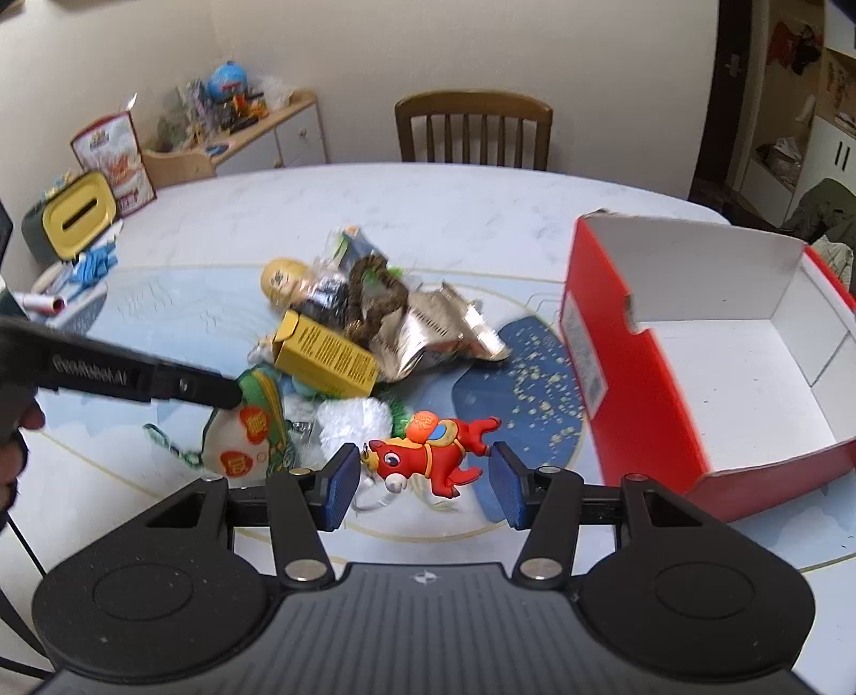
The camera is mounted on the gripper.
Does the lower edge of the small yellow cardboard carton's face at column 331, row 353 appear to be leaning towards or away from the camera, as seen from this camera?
Towards.
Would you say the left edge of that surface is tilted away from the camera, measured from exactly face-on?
No.
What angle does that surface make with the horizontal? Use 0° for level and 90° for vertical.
34 degrees.
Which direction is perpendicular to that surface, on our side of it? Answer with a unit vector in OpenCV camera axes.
(0.49, -0.49, -0.72)
